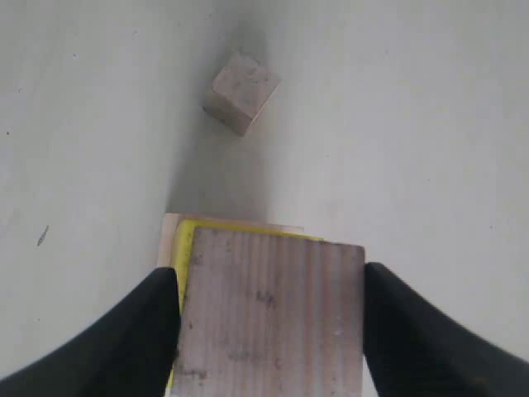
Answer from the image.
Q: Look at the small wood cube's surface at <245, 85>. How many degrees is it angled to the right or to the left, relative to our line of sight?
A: right by 10°
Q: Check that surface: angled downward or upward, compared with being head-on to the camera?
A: up
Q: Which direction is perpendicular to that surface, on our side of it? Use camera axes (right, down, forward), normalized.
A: (0.21, -0.15, -0.97)
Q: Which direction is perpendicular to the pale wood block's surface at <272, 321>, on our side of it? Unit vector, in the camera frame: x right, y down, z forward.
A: (0.07, -0.20, -0.98)
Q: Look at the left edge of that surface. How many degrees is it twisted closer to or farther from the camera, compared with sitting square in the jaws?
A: closer by 3°
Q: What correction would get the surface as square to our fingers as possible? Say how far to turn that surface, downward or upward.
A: turn it down by 34°
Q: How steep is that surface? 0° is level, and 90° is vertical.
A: 10°
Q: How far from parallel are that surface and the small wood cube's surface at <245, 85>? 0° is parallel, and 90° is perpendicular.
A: 8°
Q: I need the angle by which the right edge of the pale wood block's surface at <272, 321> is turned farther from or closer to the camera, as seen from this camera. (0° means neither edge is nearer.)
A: farther by 5°
